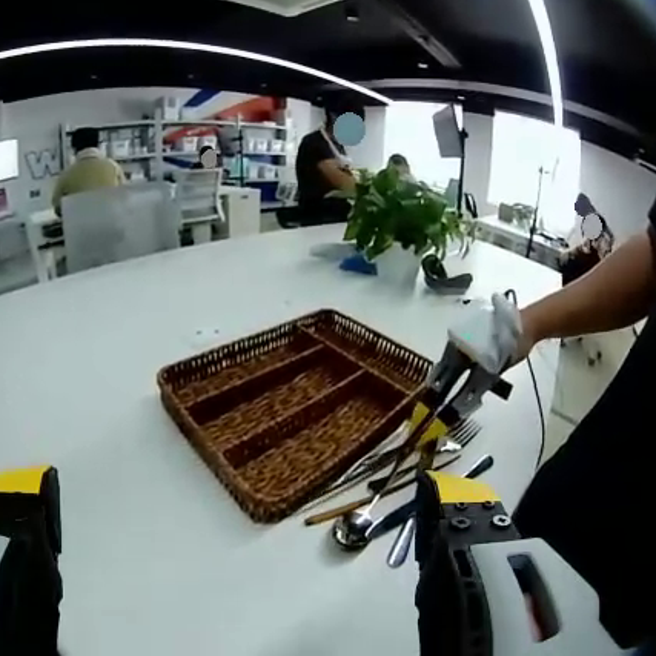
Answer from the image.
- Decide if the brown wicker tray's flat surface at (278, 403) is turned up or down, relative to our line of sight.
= Up.
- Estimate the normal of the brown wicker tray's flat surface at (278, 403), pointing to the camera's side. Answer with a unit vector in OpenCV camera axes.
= [0.13, -0.85, -0.50]
